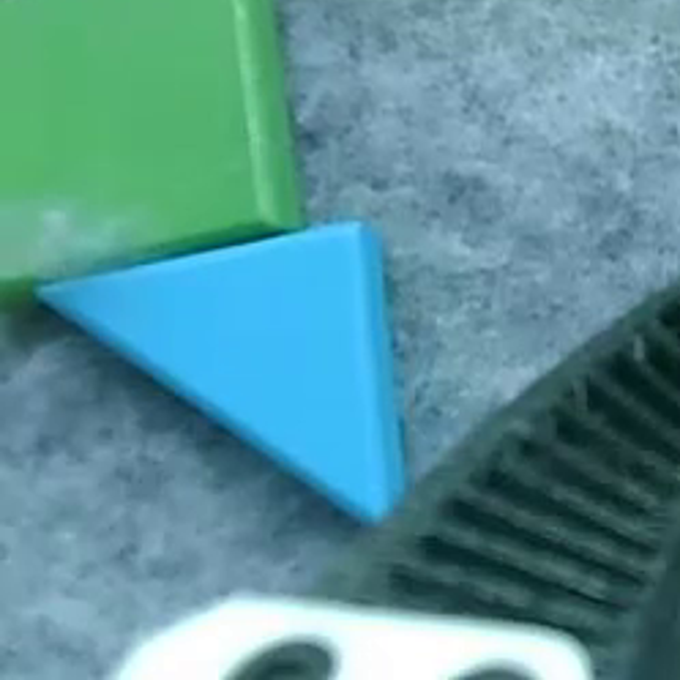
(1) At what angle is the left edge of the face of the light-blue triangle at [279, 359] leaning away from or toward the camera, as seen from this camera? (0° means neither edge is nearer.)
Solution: Away by 21 degrees.
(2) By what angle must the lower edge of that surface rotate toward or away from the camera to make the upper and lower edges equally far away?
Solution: Turn it away from the camera by 2 degrees.
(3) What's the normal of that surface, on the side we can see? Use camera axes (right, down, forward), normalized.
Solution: [-0.33, -0.05, -0.94]
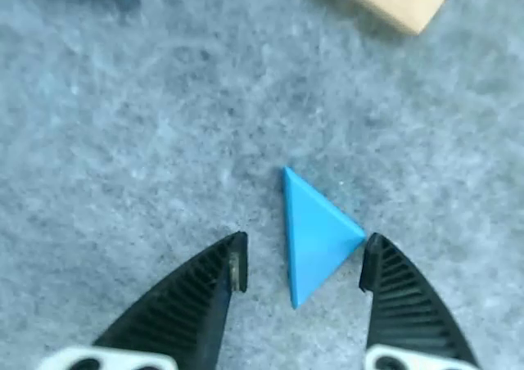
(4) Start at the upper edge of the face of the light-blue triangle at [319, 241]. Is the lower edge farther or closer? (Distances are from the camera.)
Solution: Farther.
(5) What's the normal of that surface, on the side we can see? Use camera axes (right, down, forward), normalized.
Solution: [-0.02, 0.31, -0.95]
